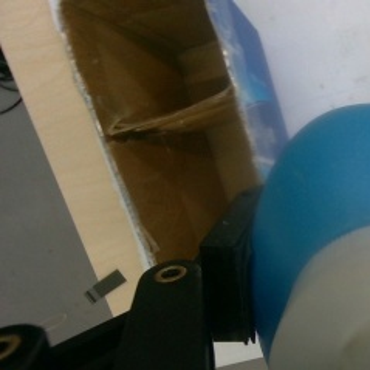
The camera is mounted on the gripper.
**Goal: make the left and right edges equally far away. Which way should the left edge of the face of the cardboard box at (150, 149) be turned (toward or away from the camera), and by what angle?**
Turn it away from the camera by 56°

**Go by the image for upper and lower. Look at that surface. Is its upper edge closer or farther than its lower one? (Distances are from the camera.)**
Farther

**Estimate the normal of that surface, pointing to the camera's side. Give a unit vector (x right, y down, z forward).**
(0.83, -0.27, -0.49)

